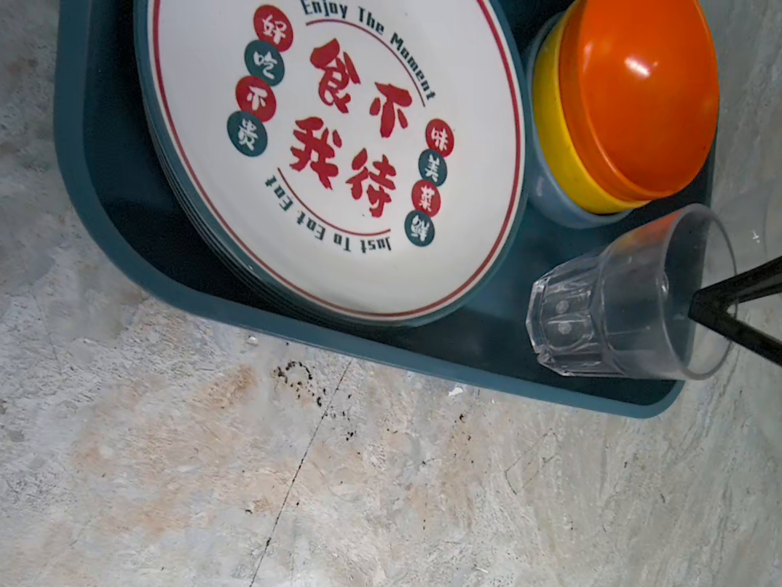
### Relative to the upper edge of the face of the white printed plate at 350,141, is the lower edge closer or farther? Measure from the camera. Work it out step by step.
Normal (right, down, forward): (0.46, -0.21, -0.86)
Result: closer

